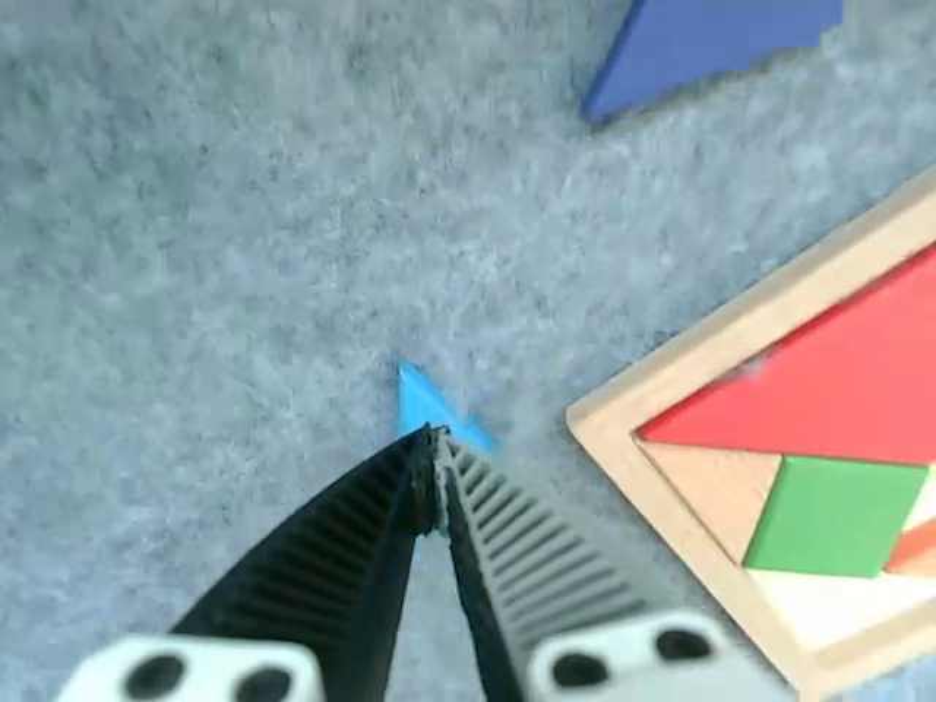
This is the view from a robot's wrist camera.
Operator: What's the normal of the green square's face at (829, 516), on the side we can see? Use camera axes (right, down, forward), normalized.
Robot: (-0.02, 0.44, -0.90)
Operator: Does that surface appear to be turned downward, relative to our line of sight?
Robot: Yes.
